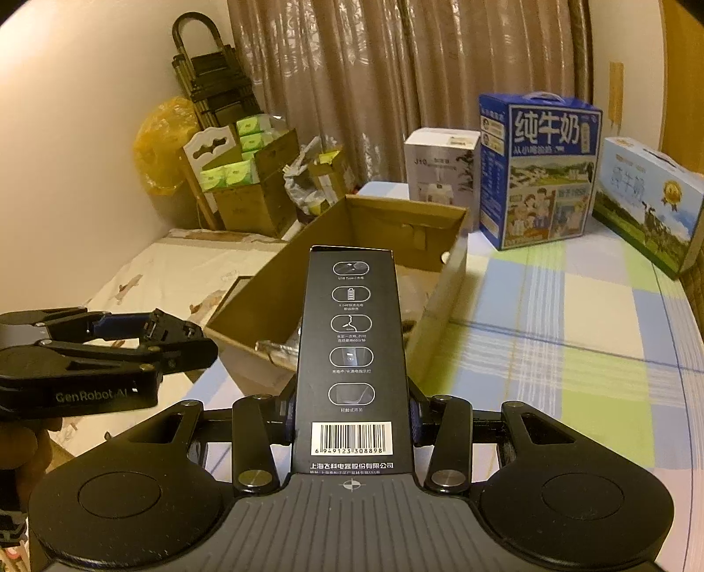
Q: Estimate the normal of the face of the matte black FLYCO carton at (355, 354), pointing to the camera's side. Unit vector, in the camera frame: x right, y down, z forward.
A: x=-0.03, y=-0.67, z=-0.74
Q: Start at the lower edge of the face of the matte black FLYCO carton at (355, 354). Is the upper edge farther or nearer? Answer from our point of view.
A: Farther
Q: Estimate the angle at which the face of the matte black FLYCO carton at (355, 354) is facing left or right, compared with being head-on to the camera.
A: 2 degrees left
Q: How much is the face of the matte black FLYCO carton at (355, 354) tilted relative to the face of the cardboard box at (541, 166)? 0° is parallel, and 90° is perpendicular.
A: 81 degrees
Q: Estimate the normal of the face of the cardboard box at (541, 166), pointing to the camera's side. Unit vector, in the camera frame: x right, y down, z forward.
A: x=0.12, y=0.61, z=-0.78
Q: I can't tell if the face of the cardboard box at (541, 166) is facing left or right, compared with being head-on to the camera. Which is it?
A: Right
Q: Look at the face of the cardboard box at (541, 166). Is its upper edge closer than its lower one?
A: Yes
